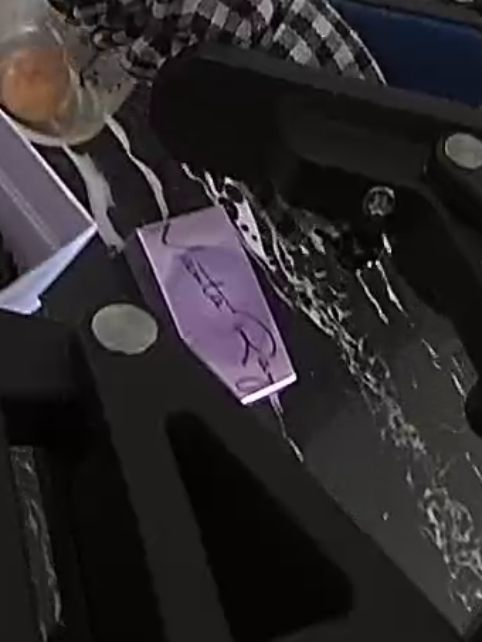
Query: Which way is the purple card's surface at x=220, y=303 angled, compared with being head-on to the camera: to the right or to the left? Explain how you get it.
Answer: Normal (right, down, forward): [0.55, -0.42, -0.72]
Result: right
